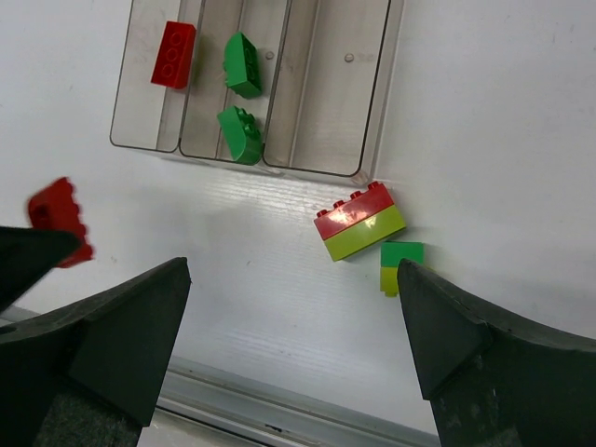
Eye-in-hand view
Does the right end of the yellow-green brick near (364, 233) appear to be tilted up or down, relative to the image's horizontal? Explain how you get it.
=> Ends: right (401, 214); left (329, 252)
Result: Up.
